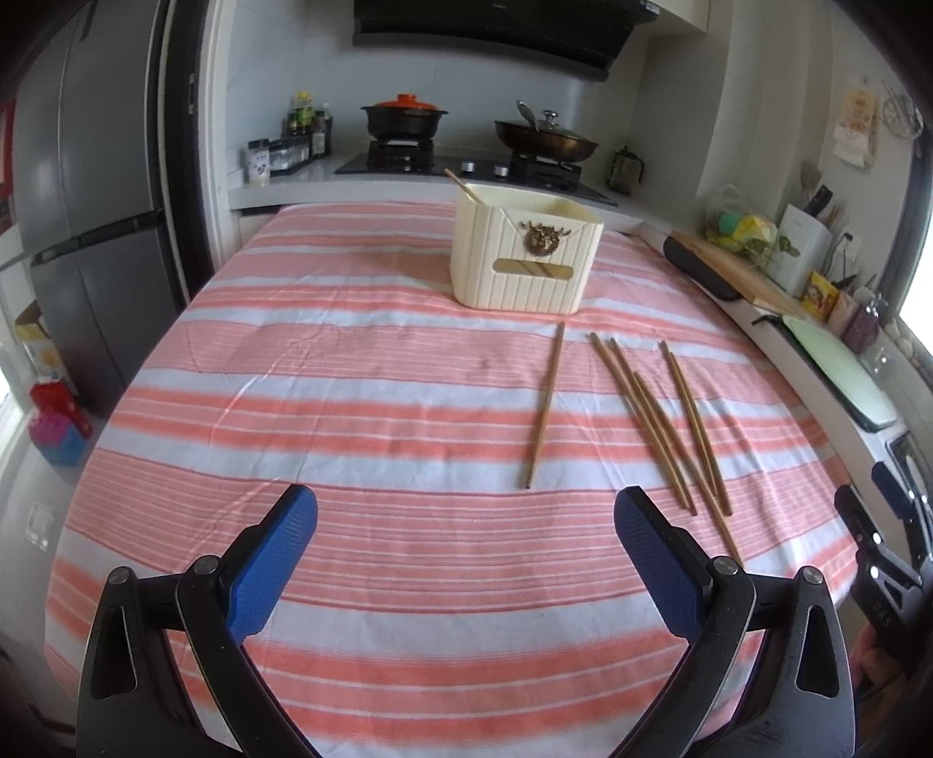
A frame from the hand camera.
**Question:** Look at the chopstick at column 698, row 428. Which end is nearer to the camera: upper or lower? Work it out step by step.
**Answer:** Ends: upper column 661, row 341; lower column 726, row 517
Axis, lower to upper (right, down, forward): (0.14, -0.65, 0.75)
Result: Lower

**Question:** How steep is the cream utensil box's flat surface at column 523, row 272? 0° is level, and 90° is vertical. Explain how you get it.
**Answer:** Normal (right, down, forward): (0.10, 0.67, -0.73)
Up: (0.13, -0.74, -0.66)
Result: 90°

